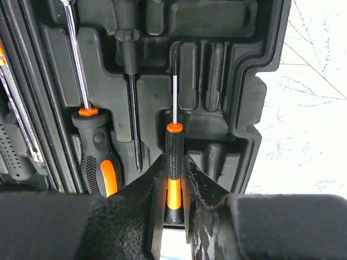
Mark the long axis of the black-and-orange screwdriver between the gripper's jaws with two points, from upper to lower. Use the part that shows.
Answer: (175, 48) and (174, 223)
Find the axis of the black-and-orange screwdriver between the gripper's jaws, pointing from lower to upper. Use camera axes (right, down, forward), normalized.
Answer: x=0.00, y=-0.94, z=-0.35
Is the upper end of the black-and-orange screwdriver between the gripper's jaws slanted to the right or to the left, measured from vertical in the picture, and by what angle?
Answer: 0 degrees
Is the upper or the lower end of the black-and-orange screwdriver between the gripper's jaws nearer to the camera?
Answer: The upper end
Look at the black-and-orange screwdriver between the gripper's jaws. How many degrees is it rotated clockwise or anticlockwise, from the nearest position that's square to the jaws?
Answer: Clockwise by 1 degree
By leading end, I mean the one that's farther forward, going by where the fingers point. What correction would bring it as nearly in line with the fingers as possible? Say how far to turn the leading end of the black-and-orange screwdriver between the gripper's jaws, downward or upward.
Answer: Turn it downward by 61 degrees
